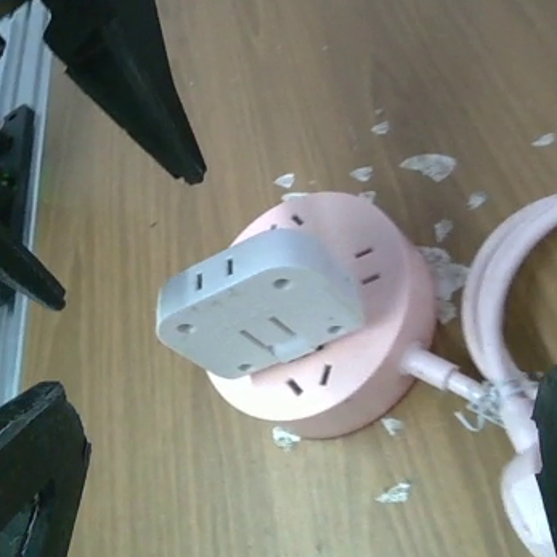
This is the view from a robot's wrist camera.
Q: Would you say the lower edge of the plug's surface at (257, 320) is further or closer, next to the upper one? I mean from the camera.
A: further
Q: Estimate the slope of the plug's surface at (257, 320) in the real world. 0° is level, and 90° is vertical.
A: 86°
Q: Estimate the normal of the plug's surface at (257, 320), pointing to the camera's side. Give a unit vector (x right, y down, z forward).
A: (0.11, 0.79, -0.60)
